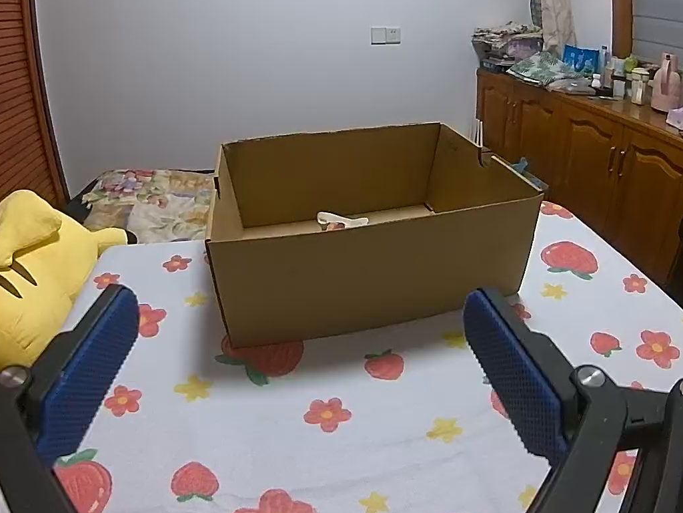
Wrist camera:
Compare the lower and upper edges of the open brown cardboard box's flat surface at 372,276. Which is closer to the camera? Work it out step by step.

Normal (right, down, forward): [0.22, 0.59, -0.77]
Result: the upper edge

